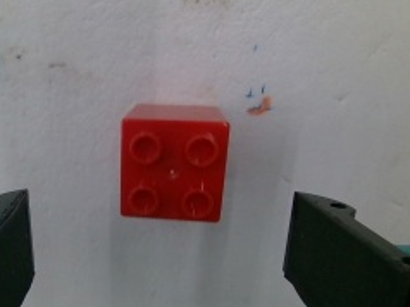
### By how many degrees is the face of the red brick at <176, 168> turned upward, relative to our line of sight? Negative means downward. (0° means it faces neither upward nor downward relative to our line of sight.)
-13

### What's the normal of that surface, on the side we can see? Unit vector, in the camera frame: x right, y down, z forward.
(0.10, 0.19, -0.98)

